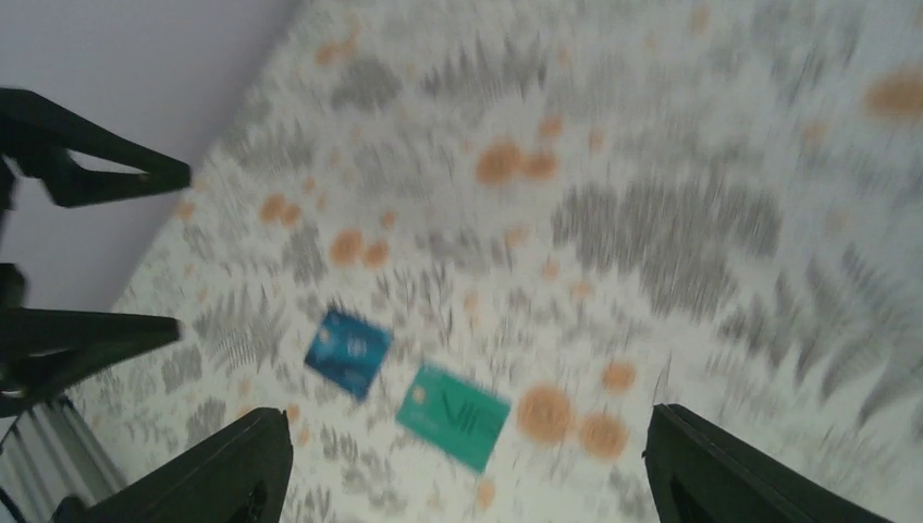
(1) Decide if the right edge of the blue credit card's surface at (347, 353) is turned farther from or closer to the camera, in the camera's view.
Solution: Closer.
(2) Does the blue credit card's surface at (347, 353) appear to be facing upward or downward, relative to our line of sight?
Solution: Up.
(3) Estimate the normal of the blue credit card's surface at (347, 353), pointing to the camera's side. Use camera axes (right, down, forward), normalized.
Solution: x=-0.45, y=-0.39, z=-0.80
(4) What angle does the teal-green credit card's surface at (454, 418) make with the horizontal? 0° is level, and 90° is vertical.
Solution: 0°.
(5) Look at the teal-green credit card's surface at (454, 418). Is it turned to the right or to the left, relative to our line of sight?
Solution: Left.
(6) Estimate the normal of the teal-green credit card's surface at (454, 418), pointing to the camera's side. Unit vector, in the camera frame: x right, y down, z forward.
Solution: x=-0.45, y=-0.39, z=-0.80
